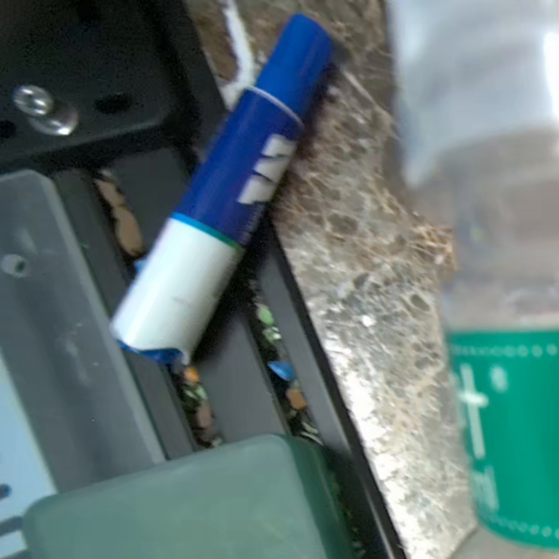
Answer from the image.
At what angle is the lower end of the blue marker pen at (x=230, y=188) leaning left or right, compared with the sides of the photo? 27° left
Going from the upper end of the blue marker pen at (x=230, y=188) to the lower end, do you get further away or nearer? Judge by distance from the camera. nearer
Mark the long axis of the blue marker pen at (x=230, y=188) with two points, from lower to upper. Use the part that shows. (x=146, y=356) and (x=314, y=20)
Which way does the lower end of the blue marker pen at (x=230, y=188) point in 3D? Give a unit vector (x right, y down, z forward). (-0.42, 0.90, -0.13)
